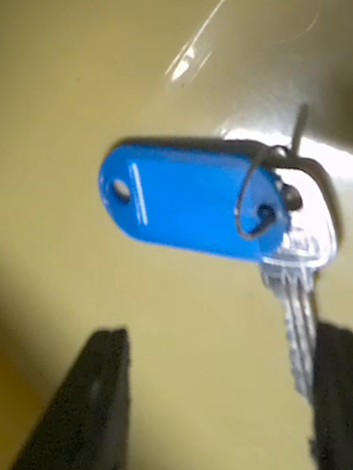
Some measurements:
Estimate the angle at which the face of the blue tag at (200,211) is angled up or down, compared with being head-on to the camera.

30° down

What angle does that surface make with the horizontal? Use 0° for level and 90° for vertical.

1°

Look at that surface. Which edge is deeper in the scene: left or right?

The left edge

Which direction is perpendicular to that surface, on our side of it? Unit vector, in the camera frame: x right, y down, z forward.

(-0.51, 0.45, -0.73)

